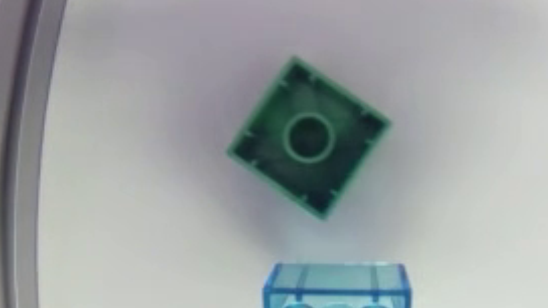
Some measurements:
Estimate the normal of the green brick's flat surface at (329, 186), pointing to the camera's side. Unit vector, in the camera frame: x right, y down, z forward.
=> x=-0.16, y=-0.03, z=-0.99
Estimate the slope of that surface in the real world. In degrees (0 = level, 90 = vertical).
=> 1°
